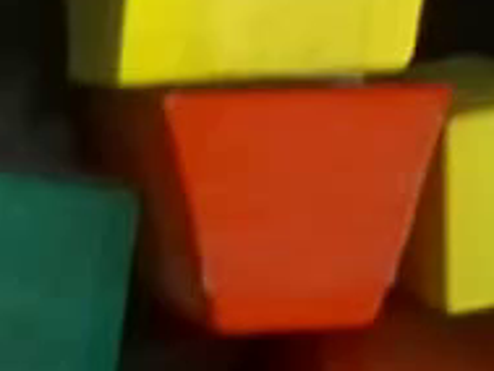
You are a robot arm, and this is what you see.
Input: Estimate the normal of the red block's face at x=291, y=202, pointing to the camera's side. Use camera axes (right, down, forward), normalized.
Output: (0.34, 0.12, -0.93)
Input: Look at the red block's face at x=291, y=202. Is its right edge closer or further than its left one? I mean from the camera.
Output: Further
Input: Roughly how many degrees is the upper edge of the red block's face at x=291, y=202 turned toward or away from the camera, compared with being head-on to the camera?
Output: Toward the camera by 8 deg
